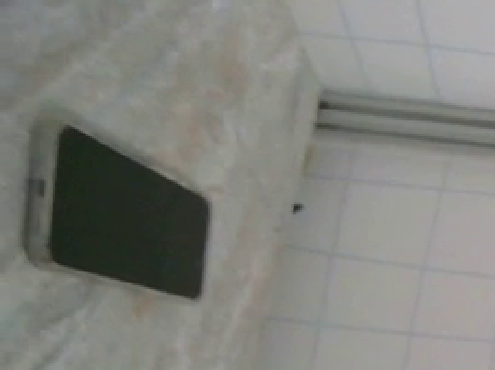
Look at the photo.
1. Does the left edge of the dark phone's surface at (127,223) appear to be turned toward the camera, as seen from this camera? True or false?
true
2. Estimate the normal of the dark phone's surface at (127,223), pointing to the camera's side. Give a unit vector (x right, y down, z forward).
x=0.90, y=0.03, z=-0.42
